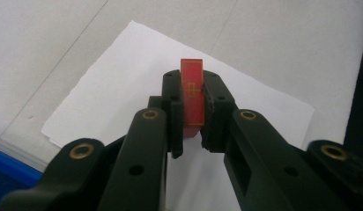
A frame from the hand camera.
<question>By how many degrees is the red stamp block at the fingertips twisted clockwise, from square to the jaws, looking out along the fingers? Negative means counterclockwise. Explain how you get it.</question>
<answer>Ends: upper <190, 58>; lower <195, 137>
Axis, lower to upper (right, down, forward): [-0.04, -0.98, 0.18]
Fingers: [-0.03, -0.30, 0.95]
Result: -3</answer>
